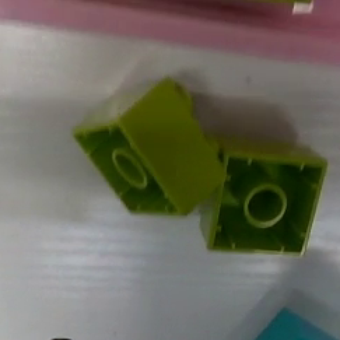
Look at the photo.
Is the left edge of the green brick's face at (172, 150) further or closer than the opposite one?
closer
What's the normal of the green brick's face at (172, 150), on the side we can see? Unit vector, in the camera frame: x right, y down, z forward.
[0.37, 0.02, -0.93]
